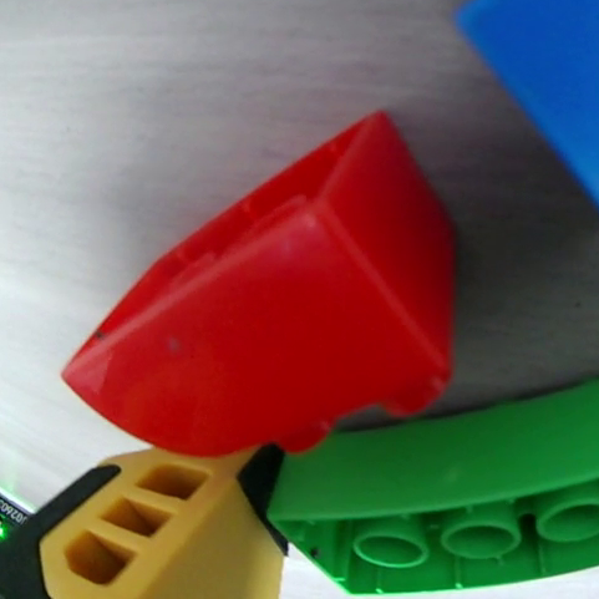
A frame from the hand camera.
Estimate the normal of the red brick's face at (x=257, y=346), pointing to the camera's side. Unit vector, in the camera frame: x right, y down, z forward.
(-0.25, 0.53, -0.81)
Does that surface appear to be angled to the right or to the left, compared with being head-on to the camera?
left
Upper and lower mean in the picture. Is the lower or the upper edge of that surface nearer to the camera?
upper
